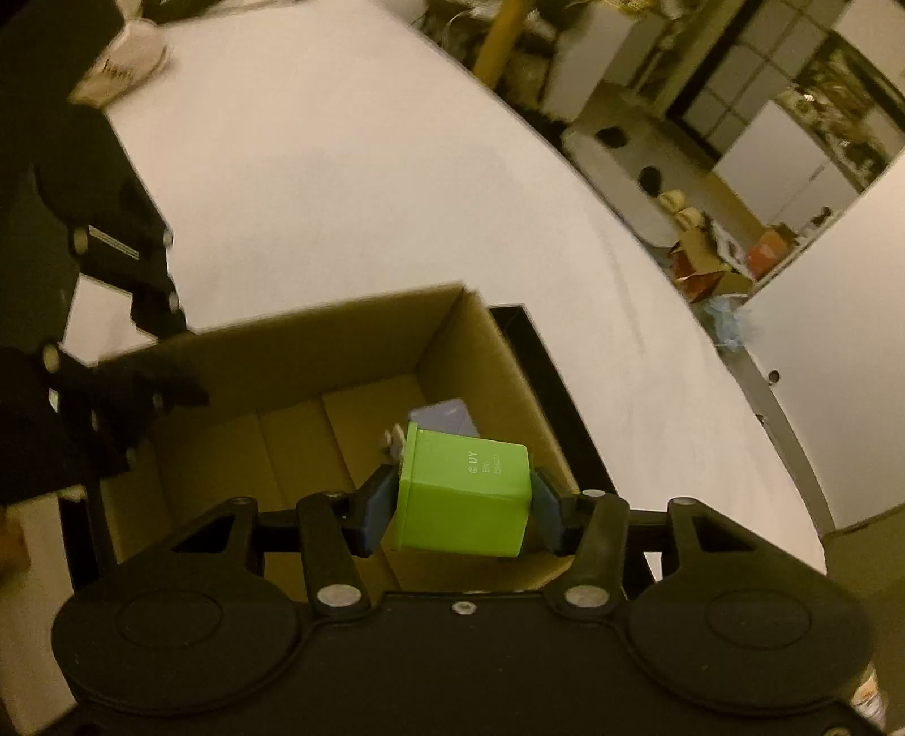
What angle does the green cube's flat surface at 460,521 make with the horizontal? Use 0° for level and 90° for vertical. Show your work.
Normal (right, down, forward): x=0.04, y=0.21, z=-0.98
Up: x=0.31, y=-0.45, z=-0.84
Result: 42 degrees
